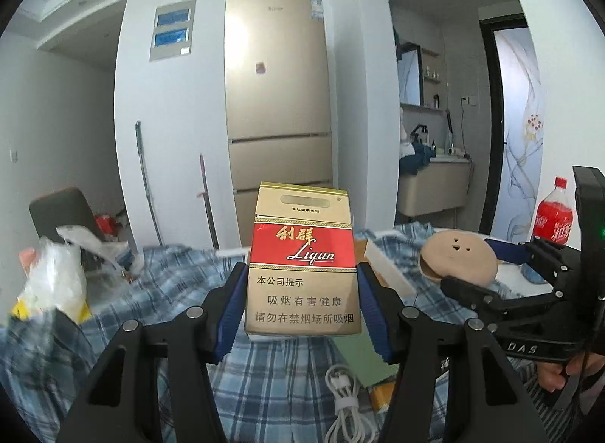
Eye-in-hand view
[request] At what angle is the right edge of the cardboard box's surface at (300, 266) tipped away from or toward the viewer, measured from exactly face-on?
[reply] away from the viewer by 6°
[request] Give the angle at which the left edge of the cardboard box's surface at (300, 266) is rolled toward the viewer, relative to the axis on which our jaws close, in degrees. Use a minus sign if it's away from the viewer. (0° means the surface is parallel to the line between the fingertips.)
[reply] 6
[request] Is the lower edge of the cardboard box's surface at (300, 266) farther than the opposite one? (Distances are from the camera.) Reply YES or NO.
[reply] NO
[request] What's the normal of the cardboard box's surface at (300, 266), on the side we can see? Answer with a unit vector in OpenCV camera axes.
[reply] (0.11, -0.48, -0.87)
